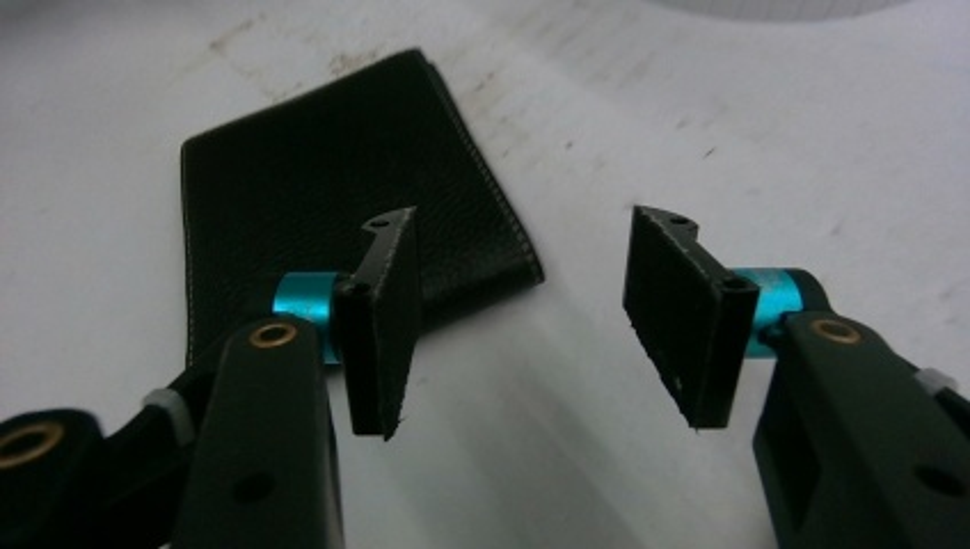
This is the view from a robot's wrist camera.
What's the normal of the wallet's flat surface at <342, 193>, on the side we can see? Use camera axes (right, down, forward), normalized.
x=-0.17, y=-0.49, z=-0.85
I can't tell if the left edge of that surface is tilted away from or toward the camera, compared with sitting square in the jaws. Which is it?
away from the camera
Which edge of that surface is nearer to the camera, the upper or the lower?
the lower edge
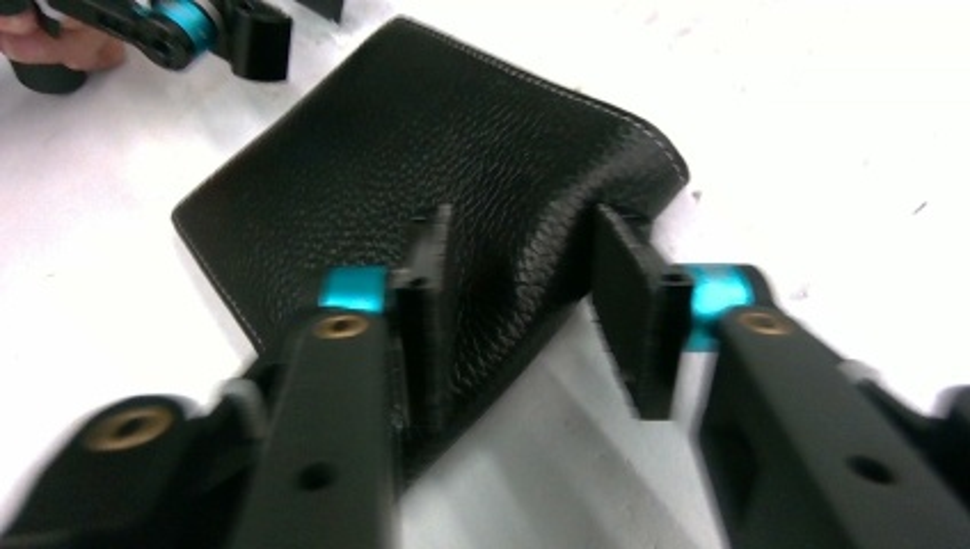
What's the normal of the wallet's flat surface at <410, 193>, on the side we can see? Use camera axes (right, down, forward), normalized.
x=-0.28, y=-0.41, z=-0.87
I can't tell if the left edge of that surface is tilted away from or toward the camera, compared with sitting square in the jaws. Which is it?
away from the camera
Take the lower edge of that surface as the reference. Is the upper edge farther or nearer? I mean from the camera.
farther
